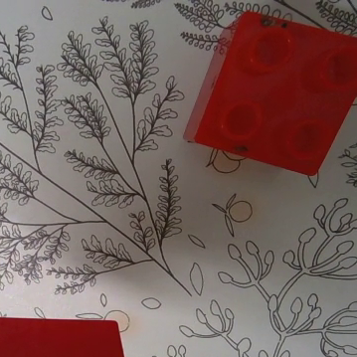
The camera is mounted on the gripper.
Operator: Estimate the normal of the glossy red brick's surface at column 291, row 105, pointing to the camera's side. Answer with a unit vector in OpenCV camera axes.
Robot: [0.13, 0.17, -0.98]
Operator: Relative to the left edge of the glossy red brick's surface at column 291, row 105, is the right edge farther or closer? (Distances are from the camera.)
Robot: Farther
